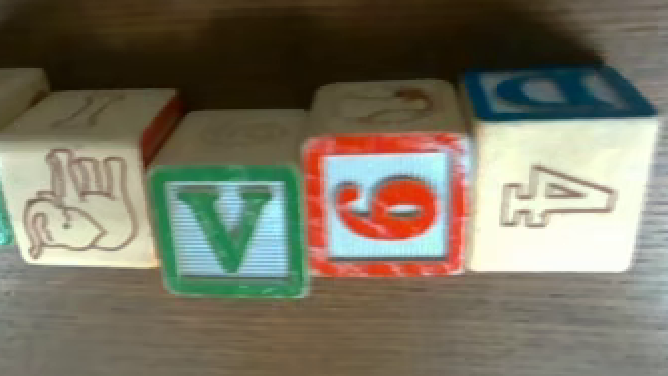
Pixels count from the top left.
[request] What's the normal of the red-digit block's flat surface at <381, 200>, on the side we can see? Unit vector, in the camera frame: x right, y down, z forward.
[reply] (-0.07, 0.42, -0.90)
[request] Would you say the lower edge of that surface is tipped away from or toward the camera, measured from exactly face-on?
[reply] away from the camera
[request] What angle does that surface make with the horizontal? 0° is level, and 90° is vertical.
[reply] 1°
